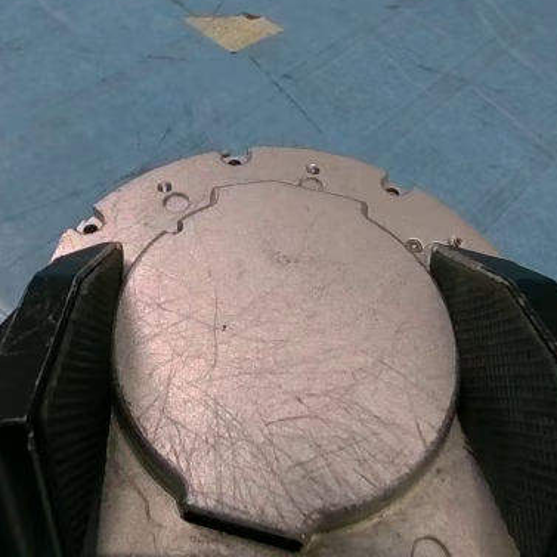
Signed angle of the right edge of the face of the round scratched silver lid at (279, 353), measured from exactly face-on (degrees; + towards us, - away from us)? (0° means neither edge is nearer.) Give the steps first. Normal (right, down, forward): [0.10, -0.58, -0.81]
Result: -7
